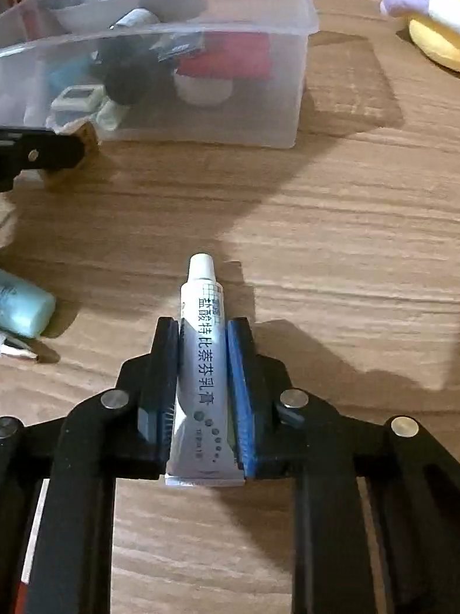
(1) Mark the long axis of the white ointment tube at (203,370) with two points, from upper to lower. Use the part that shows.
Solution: (201,253) and (204,486)
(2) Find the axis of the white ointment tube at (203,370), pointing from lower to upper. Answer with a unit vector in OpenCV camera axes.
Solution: x=-0.06, y=-0.81, z=0.58
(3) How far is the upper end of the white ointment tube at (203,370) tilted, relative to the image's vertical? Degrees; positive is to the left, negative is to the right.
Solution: 1
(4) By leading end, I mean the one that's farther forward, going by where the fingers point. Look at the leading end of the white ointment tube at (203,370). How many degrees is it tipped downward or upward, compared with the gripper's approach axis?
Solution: 29° up
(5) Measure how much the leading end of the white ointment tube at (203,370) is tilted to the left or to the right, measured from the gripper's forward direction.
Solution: 0°
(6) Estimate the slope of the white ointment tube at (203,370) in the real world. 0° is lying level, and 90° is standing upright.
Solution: 8°
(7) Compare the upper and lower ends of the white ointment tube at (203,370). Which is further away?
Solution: upper
